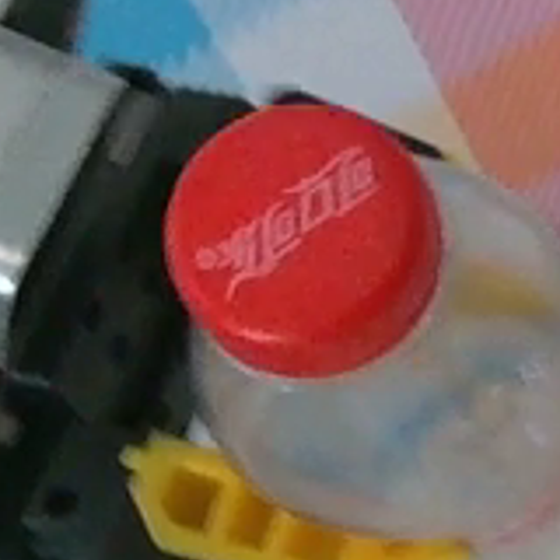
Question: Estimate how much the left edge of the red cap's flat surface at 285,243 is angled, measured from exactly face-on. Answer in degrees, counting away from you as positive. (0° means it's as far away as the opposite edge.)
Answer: 31

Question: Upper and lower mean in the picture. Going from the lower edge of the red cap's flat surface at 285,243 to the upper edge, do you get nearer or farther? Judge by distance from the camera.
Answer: Farther.

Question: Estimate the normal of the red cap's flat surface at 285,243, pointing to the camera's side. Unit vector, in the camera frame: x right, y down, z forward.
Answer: (-0.51, -0.22, -0.83)

